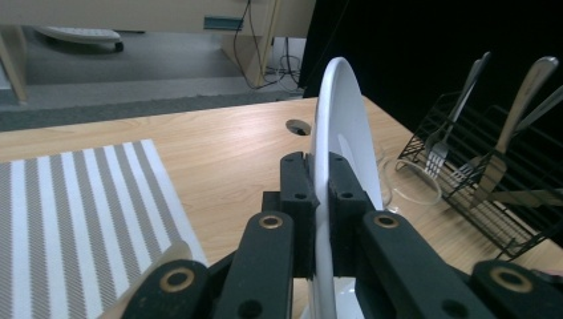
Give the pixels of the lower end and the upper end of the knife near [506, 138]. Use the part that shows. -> [476, 208] and [542, 56]
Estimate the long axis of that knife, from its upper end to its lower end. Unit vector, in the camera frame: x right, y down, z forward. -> [0.17, 0.75, 0.65]
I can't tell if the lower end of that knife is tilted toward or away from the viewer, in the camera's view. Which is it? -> away from the viewer
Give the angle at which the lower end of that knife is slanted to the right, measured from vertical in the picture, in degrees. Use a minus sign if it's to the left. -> -23
